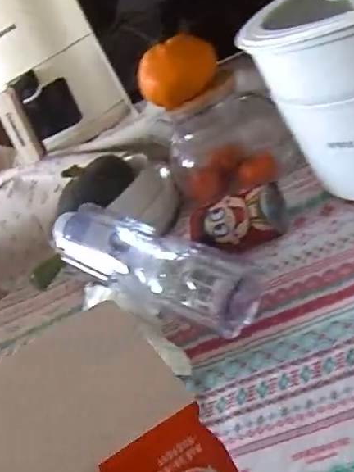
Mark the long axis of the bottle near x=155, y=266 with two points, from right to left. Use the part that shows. x=259, y=309 and x=54, y=223
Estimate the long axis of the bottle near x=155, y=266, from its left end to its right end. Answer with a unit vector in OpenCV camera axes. x=0.72, y=0.27, z=-0.64
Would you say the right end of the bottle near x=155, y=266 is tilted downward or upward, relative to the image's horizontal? downward
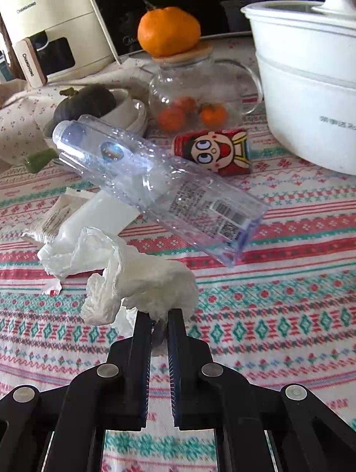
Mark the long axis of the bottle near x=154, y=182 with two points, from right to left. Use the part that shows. x=248, y=244 and x=57, y=124
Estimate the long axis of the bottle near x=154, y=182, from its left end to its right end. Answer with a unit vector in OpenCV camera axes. x=0.78, y=0.56, z=-0.28
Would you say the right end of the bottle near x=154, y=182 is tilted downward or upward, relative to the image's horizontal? downward
